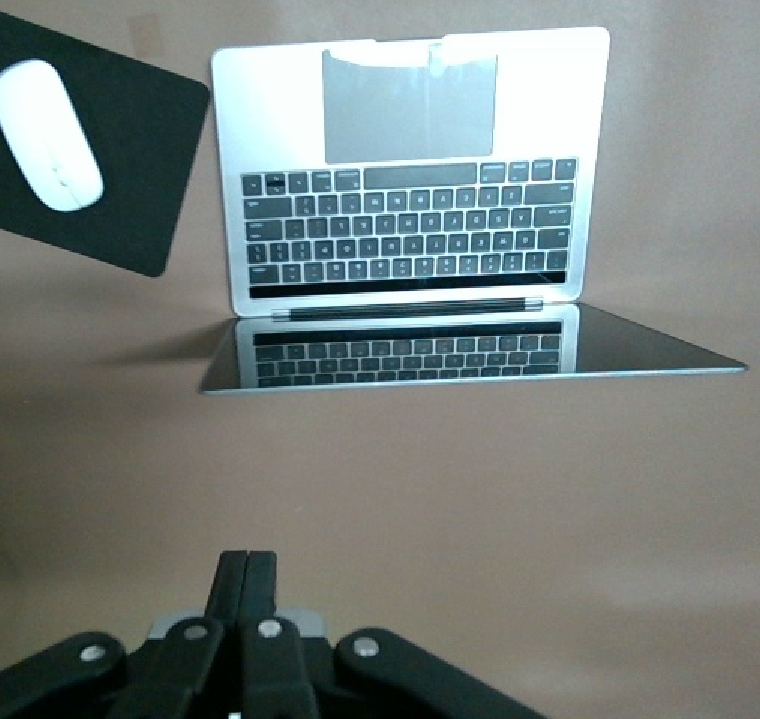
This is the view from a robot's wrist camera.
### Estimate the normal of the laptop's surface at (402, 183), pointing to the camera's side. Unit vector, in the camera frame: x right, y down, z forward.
(0.15, 0.32, -0.93)

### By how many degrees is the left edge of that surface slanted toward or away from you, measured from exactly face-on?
toward by 11°

